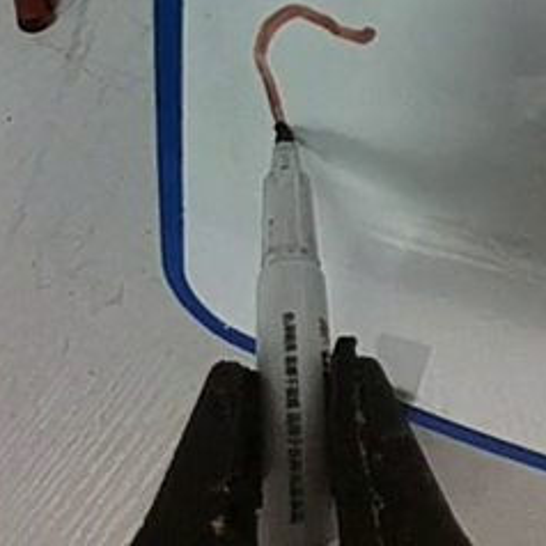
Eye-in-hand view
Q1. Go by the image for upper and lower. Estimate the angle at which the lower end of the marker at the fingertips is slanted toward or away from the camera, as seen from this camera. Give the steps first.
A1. Ends: lower (x=300, y=545); upper (x=284, y=124)
Axis, upper to lower (right, down, forward): (0.01, 0.71, -0.70)
Result: Toward by 44°.

